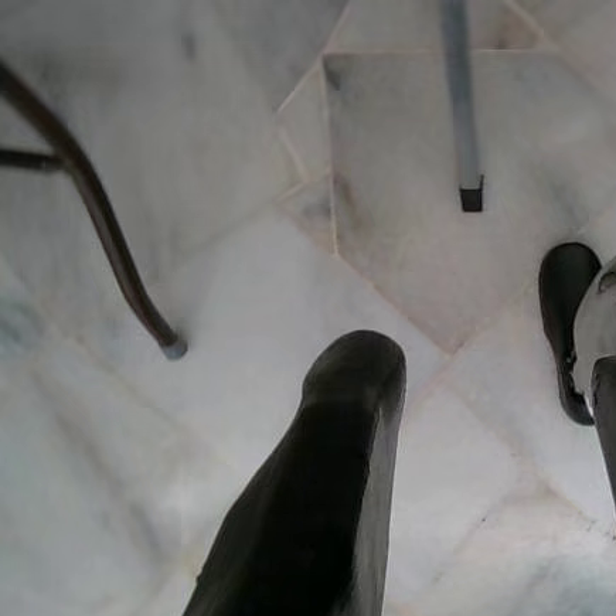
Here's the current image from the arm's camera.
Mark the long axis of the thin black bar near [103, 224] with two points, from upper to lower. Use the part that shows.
[17, 58] and [171, 361]

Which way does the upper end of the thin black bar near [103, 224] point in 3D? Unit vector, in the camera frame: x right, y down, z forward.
[-0.19, -0.78, -0.60]

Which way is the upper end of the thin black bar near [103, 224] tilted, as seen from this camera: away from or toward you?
Toward.

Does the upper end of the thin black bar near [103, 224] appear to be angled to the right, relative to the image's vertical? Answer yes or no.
No.

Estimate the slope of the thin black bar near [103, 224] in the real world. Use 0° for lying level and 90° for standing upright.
34°.

